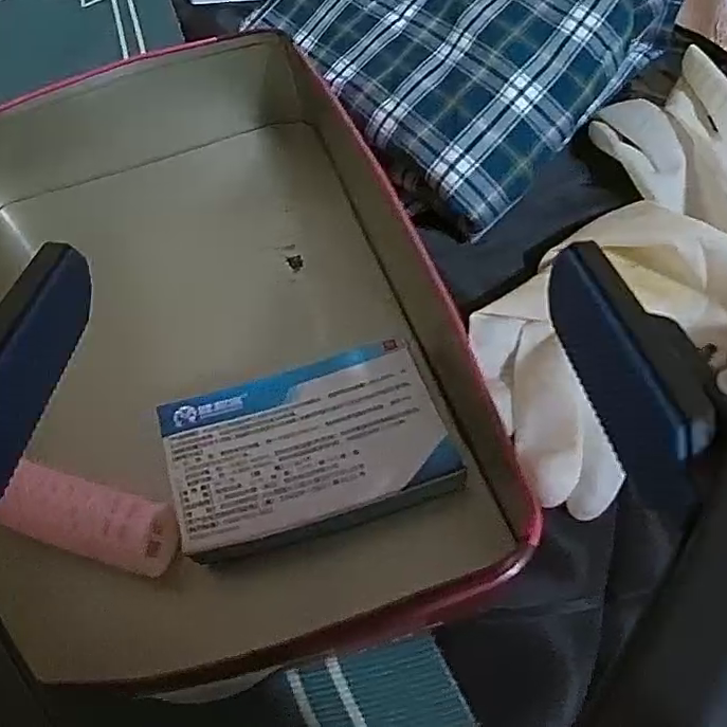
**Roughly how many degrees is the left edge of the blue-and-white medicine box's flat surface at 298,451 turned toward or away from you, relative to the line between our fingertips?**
away by 9 degrees

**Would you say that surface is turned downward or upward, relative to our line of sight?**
up

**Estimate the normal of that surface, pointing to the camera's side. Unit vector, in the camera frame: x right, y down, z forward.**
x=-0.10, y=-0.52, z=-0.85

